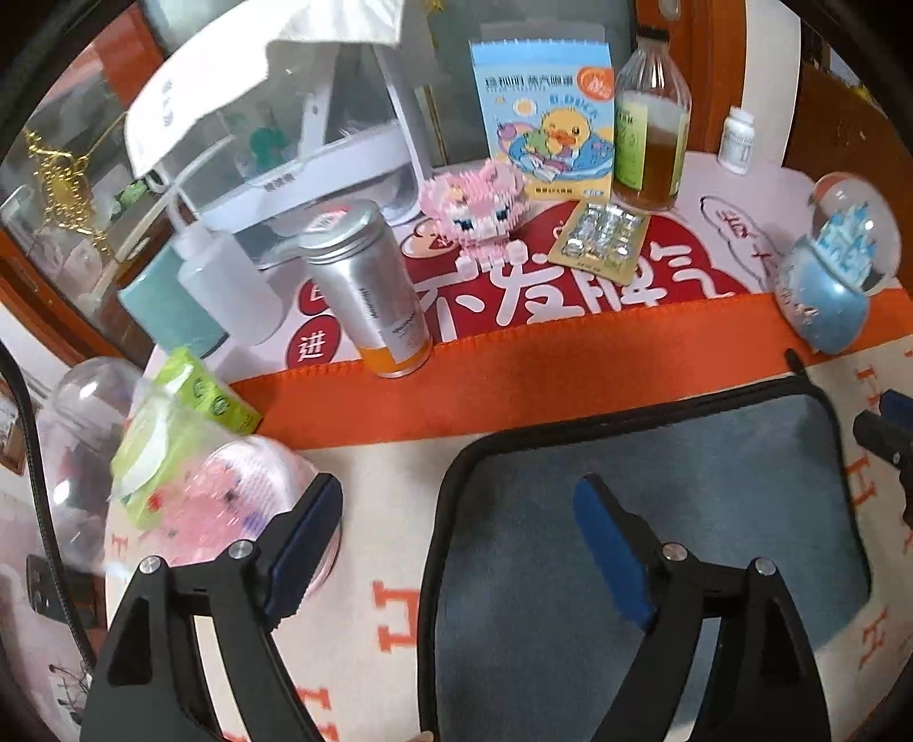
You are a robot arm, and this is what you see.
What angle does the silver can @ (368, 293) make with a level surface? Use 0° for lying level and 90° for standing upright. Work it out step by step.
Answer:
Ends: upper (329, 213); lower (410, 373)
Axis, lower to upper (right, down, forward): x=-0.23, y=-0.61, z=-0.76
Up: x=-0.19, y=-0.52, z=-0.83
Result: 83 deg
